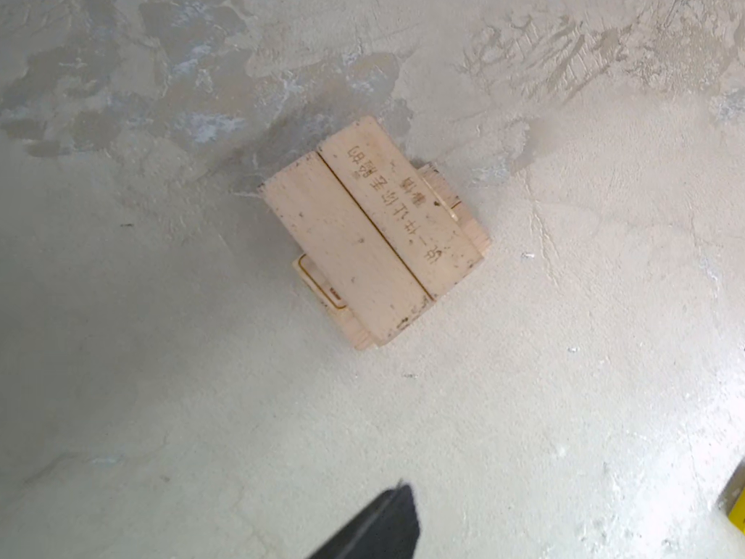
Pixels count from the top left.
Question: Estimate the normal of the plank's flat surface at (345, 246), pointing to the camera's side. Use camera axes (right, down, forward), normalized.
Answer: (-0.24, -0.05, -0.97)

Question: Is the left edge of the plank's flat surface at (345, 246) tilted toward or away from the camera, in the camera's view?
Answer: Away

